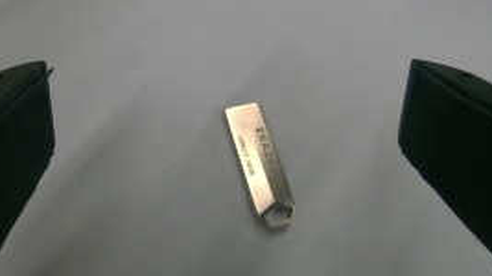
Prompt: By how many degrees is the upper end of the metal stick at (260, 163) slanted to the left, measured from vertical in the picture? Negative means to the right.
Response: 20

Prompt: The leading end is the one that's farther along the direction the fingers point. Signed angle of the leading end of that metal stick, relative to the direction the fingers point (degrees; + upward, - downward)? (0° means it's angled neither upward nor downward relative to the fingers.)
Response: 43

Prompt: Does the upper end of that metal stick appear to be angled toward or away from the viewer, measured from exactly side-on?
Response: Away from the viewer

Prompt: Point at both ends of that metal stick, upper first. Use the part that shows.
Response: (238, 104) and (283, 228)

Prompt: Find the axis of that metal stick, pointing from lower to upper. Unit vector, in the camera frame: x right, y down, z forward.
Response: [-0.32, -0.91, 0.25]

